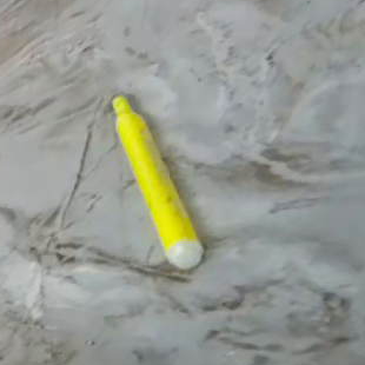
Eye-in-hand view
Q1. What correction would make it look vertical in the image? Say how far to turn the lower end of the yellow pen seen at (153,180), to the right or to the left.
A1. Turn it 23 degrees to the left.

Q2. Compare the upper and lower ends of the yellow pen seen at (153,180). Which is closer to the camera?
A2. The lower end.

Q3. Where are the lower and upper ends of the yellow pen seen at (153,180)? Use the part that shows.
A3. (192,268) and (117,96)

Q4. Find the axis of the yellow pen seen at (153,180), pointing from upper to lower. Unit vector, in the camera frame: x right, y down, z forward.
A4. [0.28, 0.65, -0.70]

